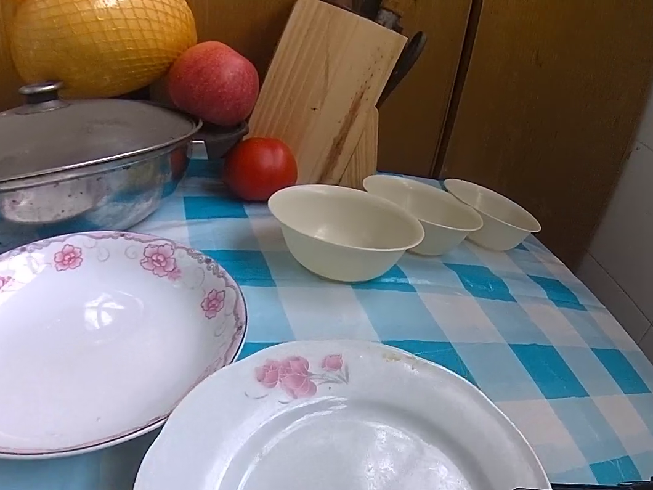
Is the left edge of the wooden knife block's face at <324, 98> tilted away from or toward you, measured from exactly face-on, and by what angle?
toward me by 5°
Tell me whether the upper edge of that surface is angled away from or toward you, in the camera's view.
toward me
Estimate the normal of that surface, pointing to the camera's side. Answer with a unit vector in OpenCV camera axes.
[0.07, 0.45, -0.89]
